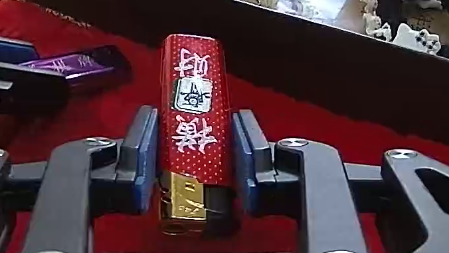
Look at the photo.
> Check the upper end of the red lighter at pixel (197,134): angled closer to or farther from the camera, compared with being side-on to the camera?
Farther from the camera
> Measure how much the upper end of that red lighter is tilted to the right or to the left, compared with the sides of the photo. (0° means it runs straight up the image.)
To the left by 3 deg
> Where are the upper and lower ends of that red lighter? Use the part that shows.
(192,33) and (202,234)
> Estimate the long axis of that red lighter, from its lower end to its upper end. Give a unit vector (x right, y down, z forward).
(-0.08, -0.74, 0.67)
